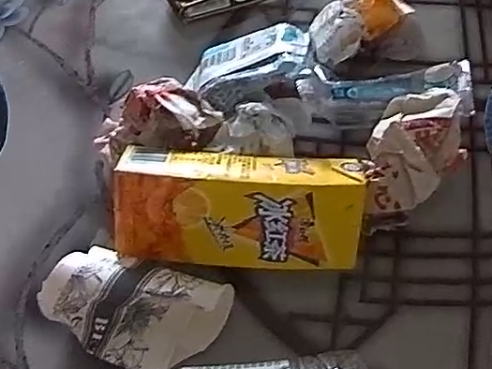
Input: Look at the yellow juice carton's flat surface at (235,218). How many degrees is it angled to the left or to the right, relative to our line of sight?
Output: left by 4 degrees
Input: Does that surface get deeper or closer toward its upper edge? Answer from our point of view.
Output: closer
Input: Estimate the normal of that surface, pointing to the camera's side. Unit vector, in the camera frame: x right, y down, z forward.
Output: (-0.04, 0.40, -0.92)
